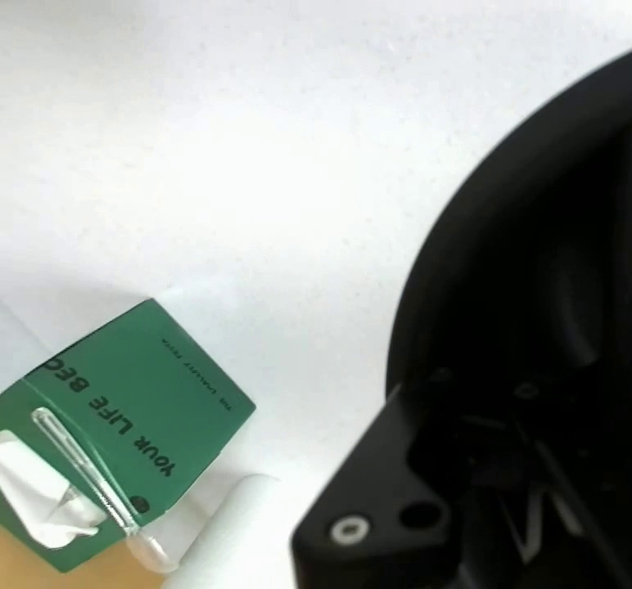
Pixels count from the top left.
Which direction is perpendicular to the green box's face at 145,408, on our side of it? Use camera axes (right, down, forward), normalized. [0.68, -0.50, -0.54]
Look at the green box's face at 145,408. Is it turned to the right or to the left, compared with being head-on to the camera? right
